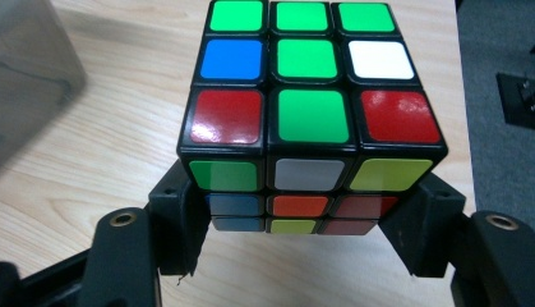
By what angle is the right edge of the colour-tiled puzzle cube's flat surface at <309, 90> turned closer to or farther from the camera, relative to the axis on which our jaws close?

Closer by 2 degrees

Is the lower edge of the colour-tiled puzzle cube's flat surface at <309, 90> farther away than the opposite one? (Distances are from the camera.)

No

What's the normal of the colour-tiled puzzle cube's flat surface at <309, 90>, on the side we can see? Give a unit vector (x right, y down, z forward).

x=-0.01, y=-0.50, z=-0.87

